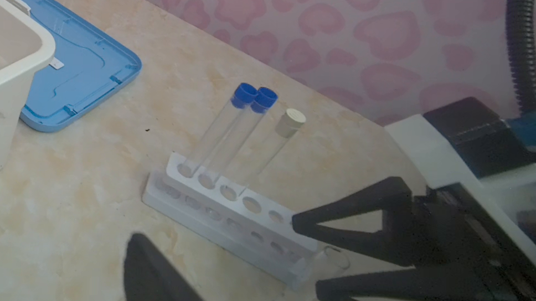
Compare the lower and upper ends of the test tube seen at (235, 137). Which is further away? the lower end
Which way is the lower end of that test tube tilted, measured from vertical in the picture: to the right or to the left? to the left
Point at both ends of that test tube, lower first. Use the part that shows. (200, 183) and (270, 89)
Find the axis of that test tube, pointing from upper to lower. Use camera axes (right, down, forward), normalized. (-0.51, 0.65, 0.56)
